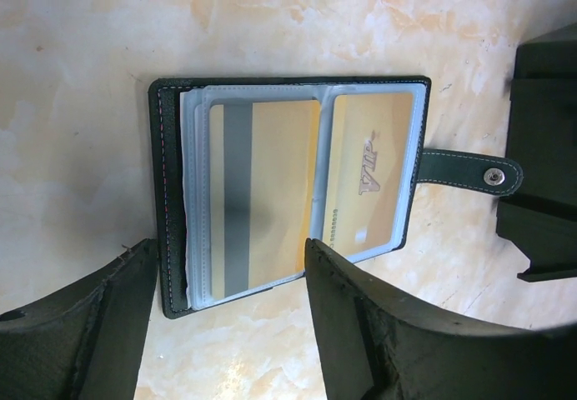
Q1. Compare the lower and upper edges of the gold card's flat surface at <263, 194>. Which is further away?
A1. Lower

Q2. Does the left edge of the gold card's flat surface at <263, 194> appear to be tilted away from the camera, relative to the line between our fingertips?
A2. No

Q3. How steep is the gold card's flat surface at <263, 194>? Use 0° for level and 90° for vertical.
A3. 2°

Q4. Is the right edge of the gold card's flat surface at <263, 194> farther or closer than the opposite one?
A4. Farther

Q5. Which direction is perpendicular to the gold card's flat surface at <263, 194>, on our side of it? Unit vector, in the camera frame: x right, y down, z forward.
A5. [0.61, 0.27, -0.75]

